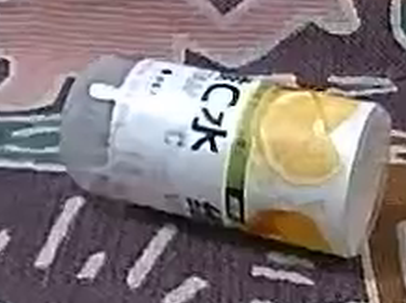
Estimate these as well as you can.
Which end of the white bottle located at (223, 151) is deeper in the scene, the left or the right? left
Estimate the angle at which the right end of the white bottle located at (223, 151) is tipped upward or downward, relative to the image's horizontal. down by 12 degrees
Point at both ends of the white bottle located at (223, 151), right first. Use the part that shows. (383, 186) and (61, 118)
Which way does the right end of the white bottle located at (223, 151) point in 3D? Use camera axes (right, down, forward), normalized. x=0.92, y=0.19, z=-0.34
